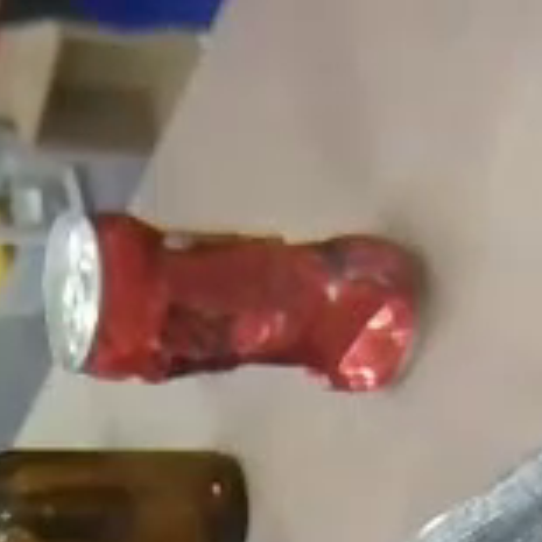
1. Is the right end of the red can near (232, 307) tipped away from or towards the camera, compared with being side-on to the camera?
away
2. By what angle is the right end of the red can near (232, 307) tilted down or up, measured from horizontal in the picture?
2 deg down
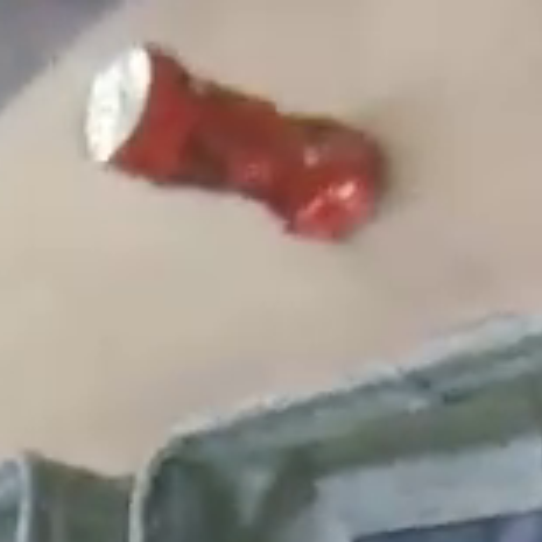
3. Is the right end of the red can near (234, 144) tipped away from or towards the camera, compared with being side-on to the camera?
away
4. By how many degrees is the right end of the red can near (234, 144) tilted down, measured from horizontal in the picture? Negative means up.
20
